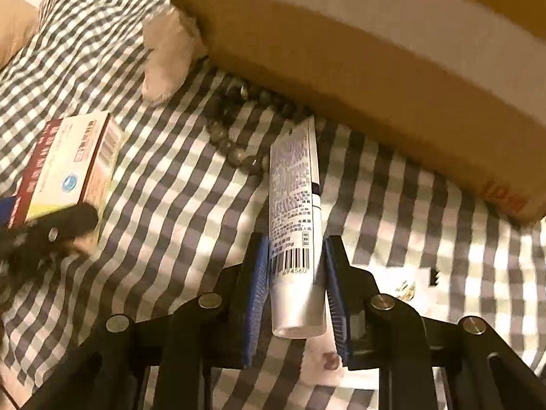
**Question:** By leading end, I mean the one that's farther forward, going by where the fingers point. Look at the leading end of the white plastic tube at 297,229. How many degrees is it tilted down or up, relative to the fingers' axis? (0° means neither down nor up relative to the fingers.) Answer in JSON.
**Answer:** {"direction": "up", "degrees": 35}

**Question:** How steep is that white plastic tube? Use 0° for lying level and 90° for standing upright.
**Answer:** 8°

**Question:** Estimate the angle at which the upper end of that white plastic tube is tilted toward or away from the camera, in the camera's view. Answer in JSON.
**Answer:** {"direction": "away", "degrees": 32}

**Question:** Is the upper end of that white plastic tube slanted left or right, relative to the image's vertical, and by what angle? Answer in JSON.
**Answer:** {"direction": "right", "degrees": 1}

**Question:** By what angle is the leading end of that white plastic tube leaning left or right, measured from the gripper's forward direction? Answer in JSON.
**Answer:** {"direction": "right", "degrees": 1}

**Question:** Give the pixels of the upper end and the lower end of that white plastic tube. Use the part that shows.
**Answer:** 298,118 and 295,339

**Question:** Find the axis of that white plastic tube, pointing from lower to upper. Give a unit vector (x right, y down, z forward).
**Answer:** [0.06, -0.84, 0.53]

